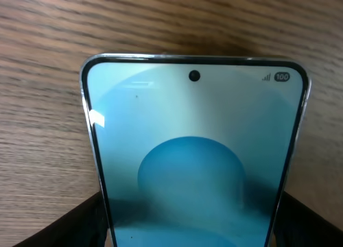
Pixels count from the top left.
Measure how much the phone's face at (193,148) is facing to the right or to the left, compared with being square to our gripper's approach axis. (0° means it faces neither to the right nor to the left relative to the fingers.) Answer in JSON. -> {"direction": "right", "degrees": 1}
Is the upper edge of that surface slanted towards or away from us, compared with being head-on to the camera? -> towards
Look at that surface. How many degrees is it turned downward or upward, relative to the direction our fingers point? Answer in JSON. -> {"direction": "up", "degrees": 2}
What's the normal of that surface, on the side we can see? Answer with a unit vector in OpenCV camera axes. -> [-0.07, 0.41, -0.91]
